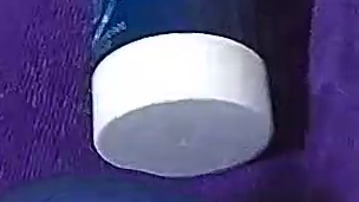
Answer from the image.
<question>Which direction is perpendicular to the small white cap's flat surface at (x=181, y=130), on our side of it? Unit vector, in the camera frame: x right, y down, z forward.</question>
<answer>(0.04, 0.85, -0.53)</answer>
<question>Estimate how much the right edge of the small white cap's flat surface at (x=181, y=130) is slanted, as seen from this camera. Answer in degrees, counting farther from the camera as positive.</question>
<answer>5</answer>
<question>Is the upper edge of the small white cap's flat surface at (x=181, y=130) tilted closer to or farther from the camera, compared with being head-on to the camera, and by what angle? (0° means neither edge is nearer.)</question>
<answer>Closer by 60 degrees.</answer>
